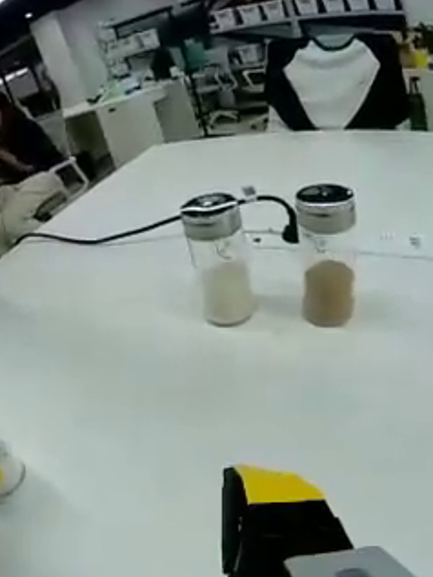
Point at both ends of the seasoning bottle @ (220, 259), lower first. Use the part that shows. (233, 324) and (205, 194)
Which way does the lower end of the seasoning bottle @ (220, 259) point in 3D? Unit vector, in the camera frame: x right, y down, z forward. (0.18, 0.83, 0.52)
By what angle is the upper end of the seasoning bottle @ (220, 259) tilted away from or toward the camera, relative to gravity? away from the camera by 3°
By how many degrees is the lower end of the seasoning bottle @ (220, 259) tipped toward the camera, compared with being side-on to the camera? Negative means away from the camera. -28
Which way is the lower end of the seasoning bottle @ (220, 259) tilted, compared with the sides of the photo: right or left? right
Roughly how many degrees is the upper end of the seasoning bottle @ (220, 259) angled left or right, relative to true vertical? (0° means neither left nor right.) left by 1°
